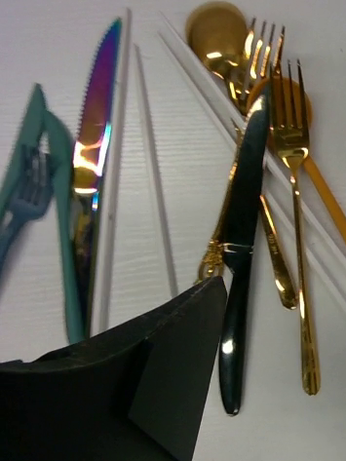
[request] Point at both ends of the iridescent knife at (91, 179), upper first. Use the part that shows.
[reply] (106, 13) and (77, 336)
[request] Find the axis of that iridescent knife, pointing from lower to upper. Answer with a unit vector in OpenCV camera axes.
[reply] (0.09, -1.00, -0.03)
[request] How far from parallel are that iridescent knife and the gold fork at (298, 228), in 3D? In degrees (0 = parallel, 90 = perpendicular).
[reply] 11 degrees
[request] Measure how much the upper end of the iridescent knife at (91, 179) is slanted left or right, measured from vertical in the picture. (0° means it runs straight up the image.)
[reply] 5 degrees right
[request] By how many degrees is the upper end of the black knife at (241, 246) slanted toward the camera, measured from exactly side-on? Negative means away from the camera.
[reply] 8
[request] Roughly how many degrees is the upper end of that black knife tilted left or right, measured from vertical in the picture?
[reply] 5 degrees right
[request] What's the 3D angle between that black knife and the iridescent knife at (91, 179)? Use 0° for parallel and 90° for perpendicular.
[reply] 4 degrees
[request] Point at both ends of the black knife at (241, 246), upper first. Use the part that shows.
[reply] (255, 84) and (226, 414)
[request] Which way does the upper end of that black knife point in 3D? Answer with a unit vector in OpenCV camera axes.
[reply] (0.07, -0.99, -0.09)
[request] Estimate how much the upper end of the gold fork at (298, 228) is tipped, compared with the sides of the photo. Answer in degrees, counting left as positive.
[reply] 5
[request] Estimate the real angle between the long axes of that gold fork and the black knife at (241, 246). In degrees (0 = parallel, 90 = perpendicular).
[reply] 11 degrees
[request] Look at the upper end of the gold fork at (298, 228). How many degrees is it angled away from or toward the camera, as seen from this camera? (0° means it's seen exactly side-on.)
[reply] 6 degrees toward the camera
